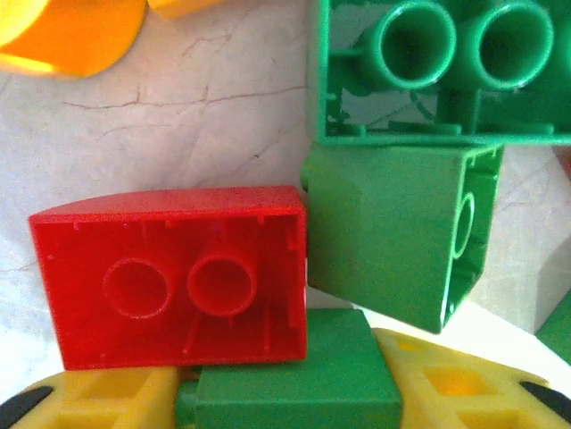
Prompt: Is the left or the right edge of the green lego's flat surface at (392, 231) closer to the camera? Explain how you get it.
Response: Normal (right, down, forward): x=-0.66, y=0.25, z=-0.71
Result: Right.

